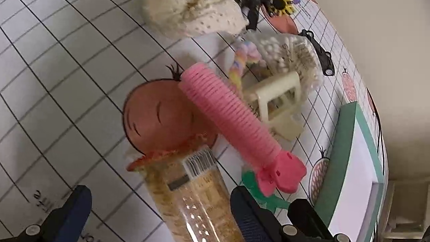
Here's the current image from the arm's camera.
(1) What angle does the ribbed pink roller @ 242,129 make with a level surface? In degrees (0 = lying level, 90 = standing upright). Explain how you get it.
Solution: Ends: upper 184,71; lower 295,191
Axis, lower to upper (right, down, forward): (-0.70, -0.71, 0.03)
Up: (0.50, -0.21, -0.84)
Result: 13 degrees
